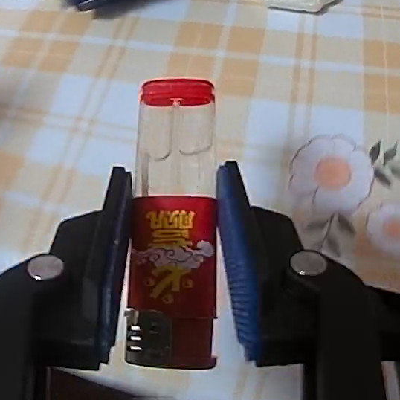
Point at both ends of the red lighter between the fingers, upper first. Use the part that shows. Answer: 177,78 and 167,368
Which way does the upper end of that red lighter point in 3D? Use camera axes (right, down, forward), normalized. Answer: x=0.01, y=-0.96, z=0.27
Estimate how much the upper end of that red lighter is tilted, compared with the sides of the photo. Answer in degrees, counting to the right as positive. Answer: 2
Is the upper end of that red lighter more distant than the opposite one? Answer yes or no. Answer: Yes
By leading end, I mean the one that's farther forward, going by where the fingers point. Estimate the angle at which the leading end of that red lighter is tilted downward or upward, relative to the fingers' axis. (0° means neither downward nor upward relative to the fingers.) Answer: 43 deg up
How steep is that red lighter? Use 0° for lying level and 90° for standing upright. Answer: 8 deg
